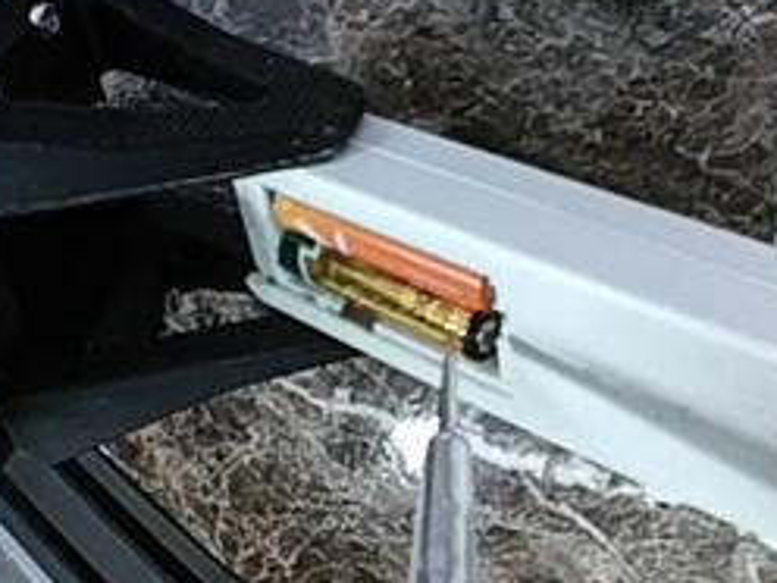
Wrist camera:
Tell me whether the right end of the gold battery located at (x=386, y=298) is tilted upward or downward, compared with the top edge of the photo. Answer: downward
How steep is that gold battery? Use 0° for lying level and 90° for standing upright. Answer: 5 deg
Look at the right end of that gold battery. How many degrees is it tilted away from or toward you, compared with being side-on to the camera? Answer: 38 deg toward me
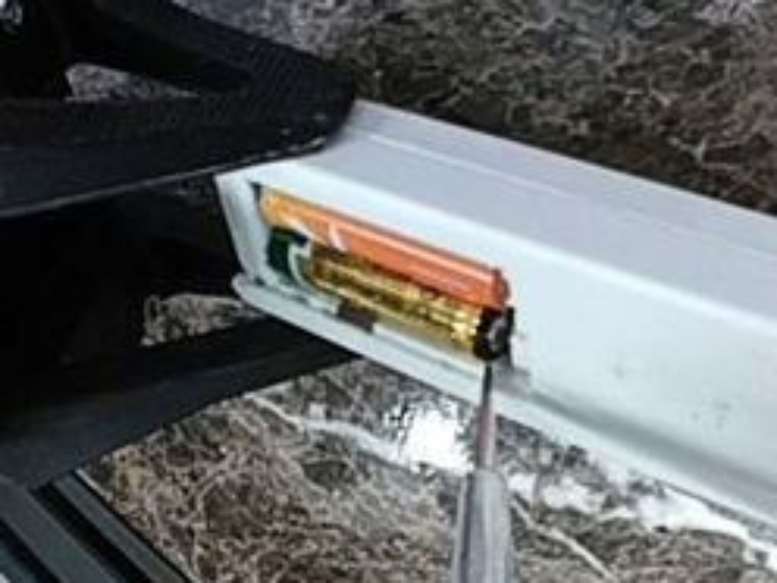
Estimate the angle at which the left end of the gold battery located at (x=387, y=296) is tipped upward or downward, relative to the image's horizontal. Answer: 23 deg upward
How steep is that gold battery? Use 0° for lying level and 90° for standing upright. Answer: 1 deg
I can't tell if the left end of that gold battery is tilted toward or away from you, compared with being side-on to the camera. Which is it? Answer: away from me
